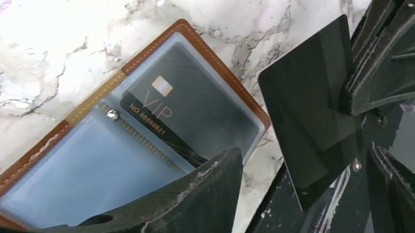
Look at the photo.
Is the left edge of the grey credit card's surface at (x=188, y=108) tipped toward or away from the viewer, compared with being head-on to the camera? Toward.
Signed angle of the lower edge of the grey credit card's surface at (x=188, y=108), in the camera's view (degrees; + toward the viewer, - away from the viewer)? 12
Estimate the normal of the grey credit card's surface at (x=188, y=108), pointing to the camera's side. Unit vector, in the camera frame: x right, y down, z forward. (0.53, -0.16, -0.83)
